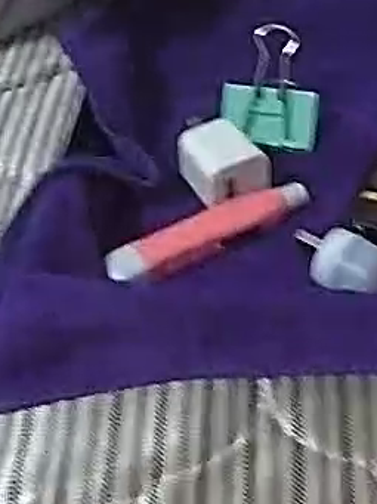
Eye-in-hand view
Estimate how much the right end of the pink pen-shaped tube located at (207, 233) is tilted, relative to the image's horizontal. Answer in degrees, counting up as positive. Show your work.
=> Ends: right (305, 190); left (109, 276)
Result: 24
